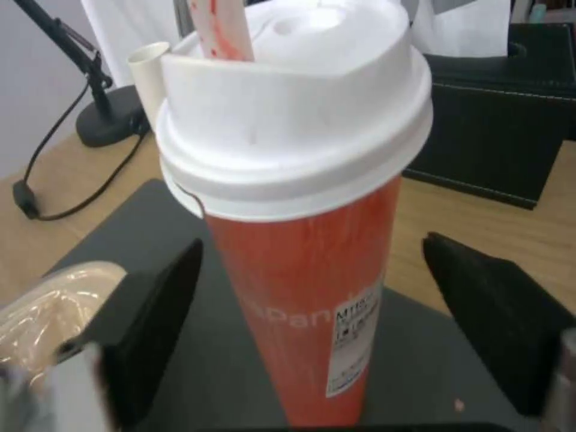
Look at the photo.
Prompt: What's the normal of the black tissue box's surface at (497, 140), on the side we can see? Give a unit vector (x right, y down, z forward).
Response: [-0.53, 0.60, -0.60]

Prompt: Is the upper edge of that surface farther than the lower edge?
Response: no

